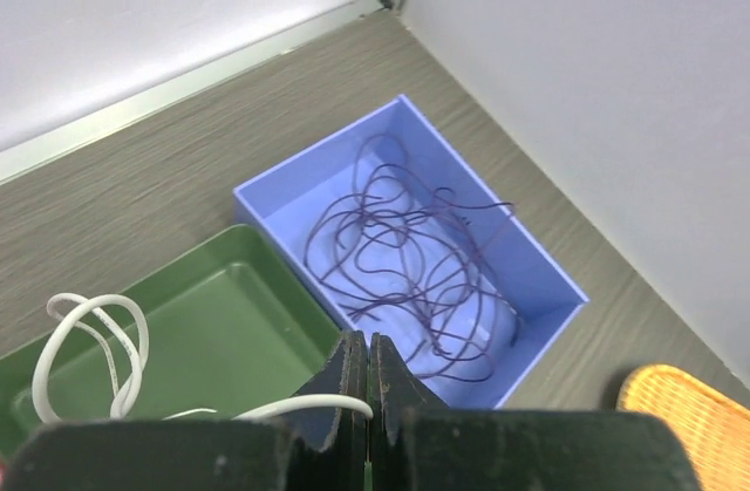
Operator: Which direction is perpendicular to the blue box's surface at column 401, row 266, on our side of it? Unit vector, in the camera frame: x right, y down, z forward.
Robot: x=0.31, y=-0.41, z=-0.86
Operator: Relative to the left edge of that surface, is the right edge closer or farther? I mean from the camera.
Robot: farther
